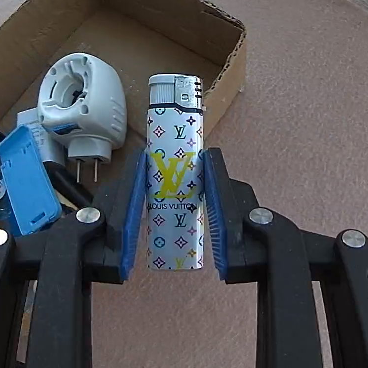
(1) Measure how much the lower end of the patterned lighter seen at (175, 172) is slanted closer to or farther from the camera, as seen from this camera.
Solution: 0 deg
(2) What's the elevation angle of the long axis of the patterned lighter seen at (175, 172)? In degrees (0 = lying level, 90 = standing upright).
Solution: 11 deg
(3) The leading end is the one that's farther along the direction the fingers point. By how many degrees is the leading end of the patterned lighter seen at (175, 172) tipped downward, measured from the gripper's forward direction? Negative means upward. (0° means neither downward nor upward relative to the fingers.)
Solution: -57
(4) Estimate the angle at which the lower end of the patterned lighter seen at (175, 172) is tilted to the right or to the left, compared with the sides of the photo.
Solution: left by 1 deg
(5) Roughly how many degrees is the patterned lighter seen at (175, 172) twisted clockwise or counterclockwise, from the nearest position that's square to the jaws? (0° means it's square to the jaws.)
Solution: CW by 1 deg
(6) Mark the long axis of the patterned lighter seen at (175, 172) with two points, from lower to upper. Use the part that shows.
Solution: (174, 270) and (176, 74)
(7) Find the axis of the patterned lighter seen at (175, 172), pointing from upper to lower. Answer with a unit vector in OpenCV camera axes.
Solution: (-0.01, 1.00, 0.03)
